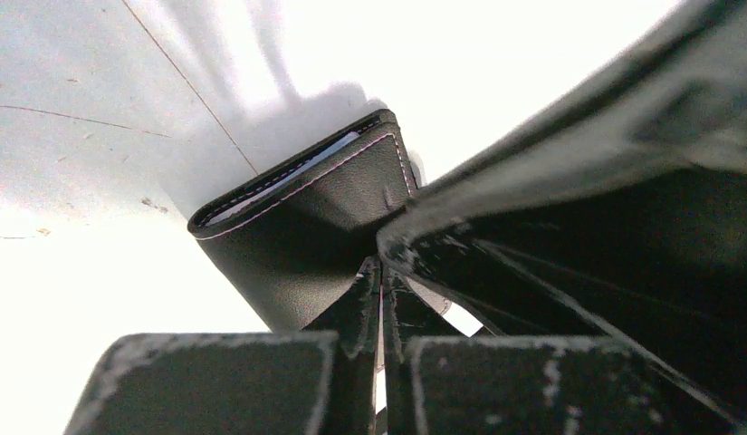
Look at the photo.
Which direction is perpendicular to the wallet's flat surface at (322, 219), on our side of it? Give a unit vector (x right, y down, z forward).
(0.52, 0.33, -0.78)
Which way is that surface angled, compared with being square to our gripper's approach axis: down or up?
up
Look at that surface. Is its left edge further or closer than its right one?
closer
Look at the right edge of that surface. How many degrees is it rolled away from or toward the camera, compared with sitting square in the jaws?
33 degrees away
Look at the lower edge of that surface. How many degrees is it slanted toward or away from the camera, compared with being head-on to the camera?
22 degrees away
